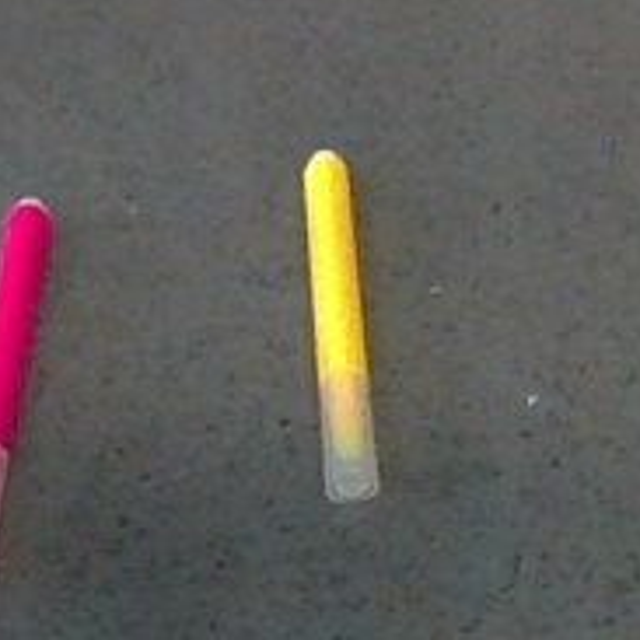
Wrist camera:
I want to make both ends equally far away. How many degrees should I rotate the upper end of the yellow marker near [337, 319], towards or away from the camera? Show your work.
Ends: upper [323, 151]; lower [354, 500]
Axis, lower to upper (right, down, forward): (-0.07, -0.80, 0.60)
Result: turn it towards the camera by 37°

